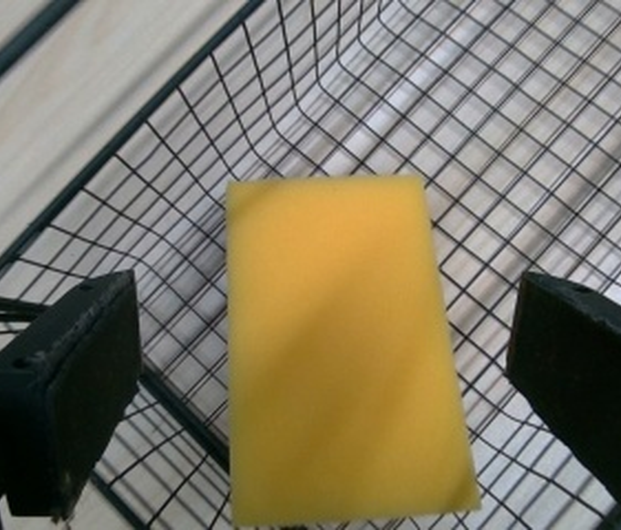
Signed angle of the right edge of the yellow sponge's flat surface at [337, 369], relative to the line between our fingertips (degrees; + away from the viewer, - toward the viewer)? 0
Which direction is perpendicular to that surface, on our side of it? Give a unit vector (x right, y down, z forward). (0.06, -0.32, -0.95)
